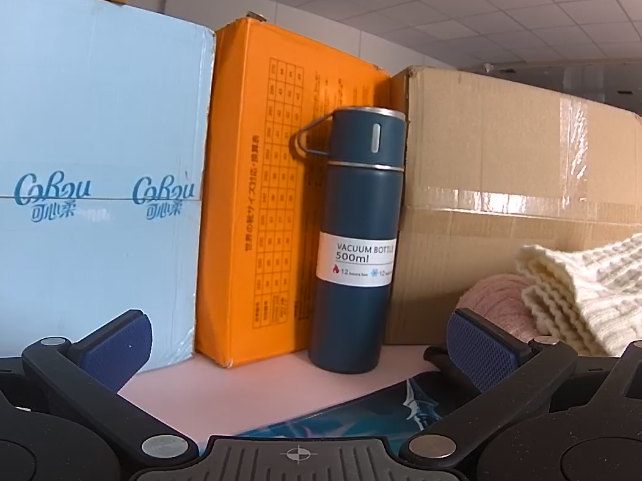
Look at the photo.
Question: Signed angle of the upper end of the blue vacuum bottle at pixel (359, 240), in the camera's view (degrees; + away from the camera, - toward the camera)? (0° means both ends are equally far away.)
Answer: -8

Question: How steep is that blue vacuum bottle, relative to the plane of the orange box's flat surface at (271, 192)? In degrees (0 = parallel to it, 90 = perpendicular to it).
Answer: 2°.

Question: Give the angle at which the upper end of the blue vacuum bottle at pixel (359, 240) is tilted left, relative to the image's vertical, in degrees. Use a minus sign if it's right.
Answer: -6

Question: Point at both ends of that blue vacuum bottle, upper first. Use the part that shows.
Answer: (372, 106) and (343, 373)

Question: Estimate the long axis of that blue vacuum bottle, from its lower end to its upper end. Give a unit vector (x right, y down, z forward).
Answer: x=0.10, y=-0.99, z=-0.13

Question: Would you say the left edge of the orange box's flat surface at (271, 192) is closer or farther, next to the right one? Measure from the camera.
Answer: Closer.

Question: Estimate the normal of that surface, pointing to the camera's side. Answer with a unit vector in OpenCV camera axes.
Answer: x=0.72, y=0.13, z=-0.68

